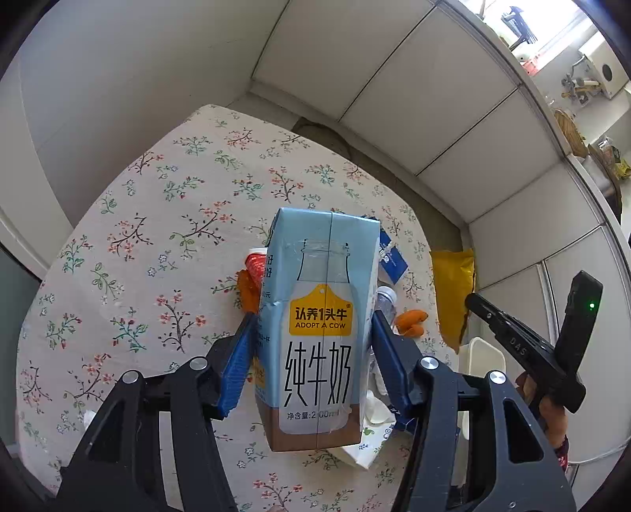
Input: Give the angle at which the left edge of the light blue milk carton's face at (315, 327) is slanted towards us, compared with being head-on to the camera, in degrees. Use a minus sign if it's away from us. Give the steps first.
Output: Normal (right, down, forward): (0.19, -0.12, -0.97)
Result: 11
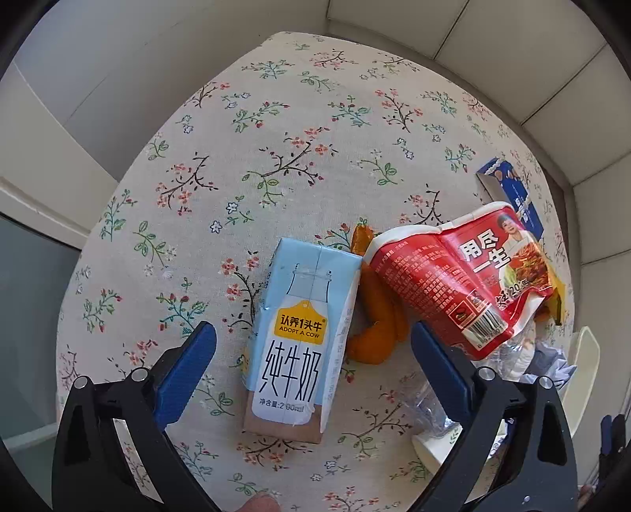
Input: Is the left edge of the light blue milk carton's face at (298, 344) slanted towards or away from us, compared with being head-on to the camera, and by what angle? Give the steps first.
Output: Normal (right, down, forward): (0.09, -0.23, -0.97)
Result: towards by 1°
